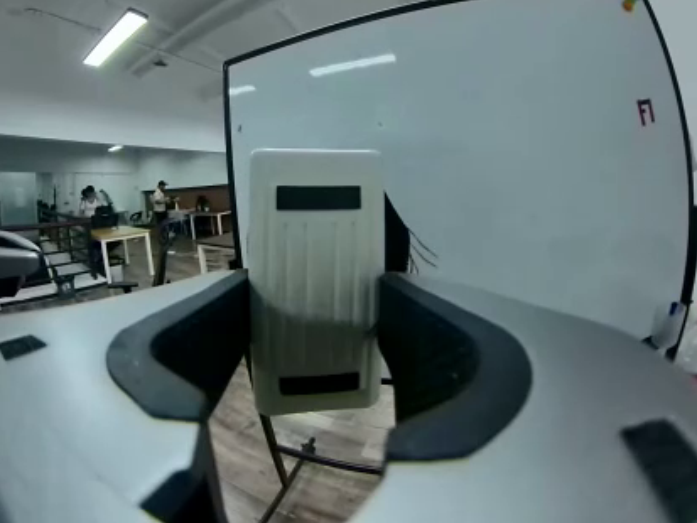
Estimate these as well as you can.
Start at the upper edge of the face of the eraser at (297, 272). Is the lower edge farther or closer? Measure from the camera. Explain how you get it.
Normal (right, down, forward): (0.19, 0.25, -0.95)
Result: farther

